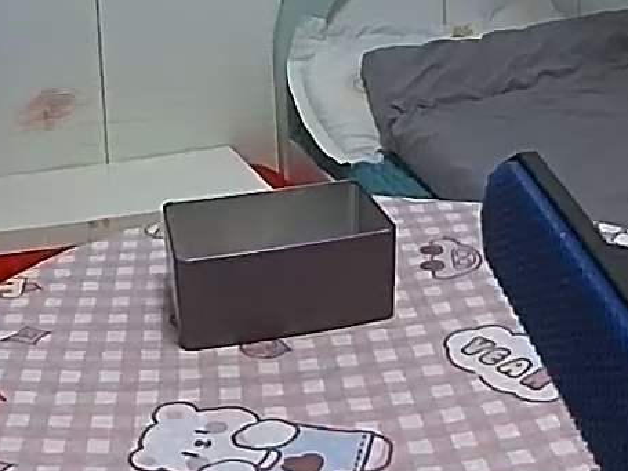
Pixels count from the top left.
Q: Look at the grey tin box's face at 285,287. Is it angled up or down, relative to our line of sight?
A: Down
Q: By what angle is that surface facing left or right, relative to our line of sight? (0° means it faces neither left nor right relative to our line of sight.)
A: 13 deg right
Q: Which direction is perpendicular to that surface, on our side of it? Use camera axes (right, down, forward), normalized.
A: [0.23, 0.41, -0.88]
